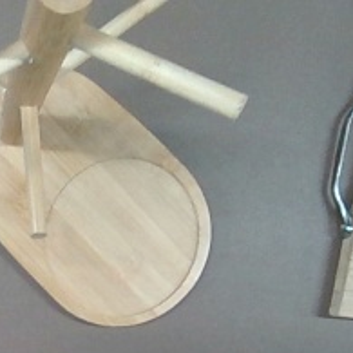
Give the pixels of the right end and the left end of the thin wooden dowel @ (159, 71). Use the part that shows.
(243, 108) and (76, 35)
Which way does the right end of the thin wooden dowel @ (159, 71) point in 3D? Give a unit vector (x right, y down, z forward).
[0.87, 0.45, -0.18]
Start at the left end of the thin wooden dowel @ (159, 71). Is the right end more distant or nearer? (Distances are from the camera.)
nearer
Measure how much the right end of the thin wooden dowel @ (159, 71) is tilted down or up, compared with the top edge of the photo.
down by 24°
